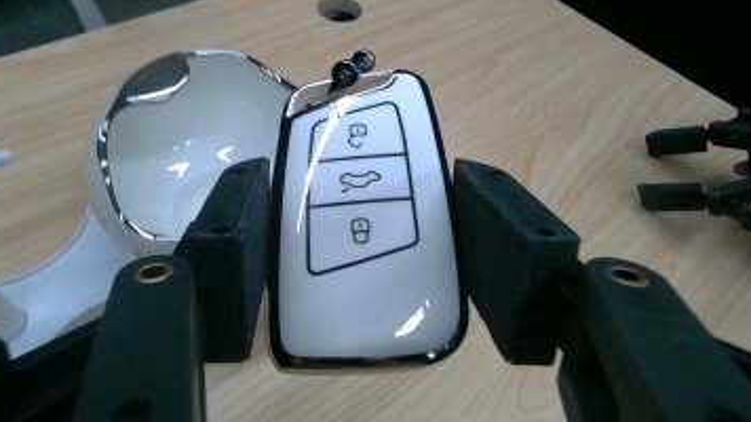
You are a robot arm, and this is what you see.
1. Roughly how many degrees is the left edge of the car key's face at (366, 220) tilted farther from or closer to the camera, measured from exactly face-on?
2° closer
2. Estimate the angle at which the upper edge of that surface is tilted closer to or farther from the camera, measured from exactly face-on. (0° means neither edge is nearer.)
26° farther
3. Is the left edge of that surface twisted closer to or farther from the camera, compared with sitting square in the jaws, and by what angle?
4° farther
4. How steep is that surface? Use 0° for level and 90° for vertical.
10°
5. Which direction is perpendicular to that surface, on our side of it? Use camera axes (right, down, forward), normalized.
x=0.04, y=-0.46, z=-0.89
